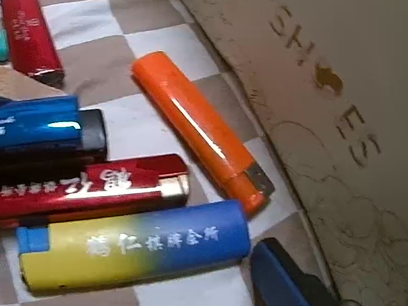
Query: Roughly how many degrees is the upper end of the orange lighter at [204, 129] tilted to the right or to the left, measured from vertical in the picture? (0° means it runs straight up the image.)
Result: 38 degrees left
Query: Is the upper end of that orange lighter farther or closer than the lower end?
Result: farther
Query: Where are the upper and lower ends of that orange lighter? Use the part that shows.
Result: [143, 54] and [261, 207]
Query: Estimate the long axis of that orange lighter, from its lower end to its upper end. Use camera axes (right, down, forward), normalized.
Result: (-0.59, -0.78, 0.22)
